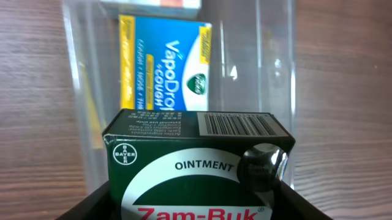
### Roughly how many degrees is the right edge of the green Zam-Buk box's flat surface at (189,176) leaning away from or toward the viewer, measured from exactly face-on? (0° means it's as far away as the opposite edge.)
away by 1 degree

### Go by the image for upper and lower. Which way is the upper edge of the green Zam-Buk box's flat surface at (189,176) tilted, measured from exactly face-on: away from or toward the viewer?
toward

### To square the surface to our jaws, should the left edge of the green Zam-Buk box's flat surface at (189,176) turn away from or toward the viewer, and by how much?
turn it away from the viewer by 3 degrees

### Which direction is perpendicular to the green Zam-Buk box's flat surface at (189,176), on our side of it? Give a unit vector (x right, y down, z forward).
[0.04, 0.29, -0.96]

